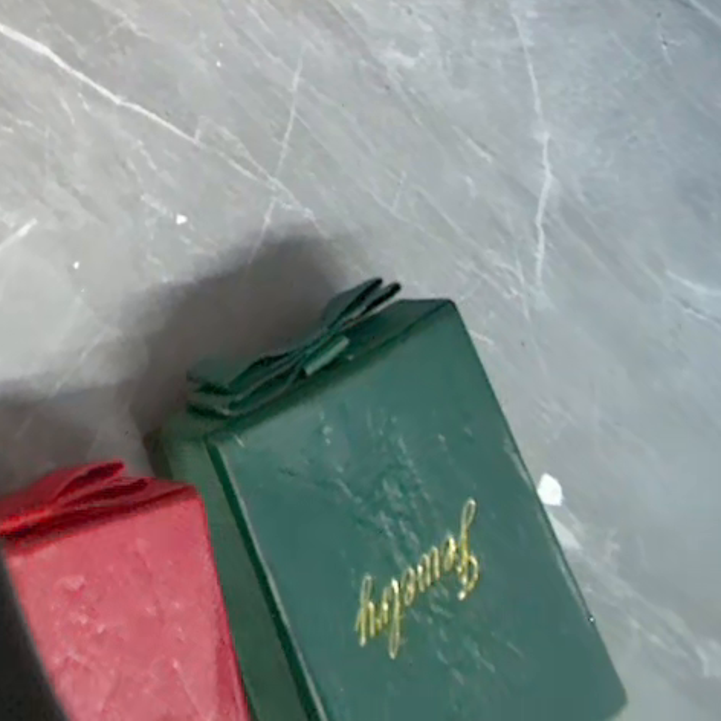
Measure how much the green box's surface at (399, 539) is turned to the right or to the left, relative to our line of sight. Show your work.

Normal (right, down, forward): x=0.66, y=-0.02, z=-0.75
Result: right by 42°

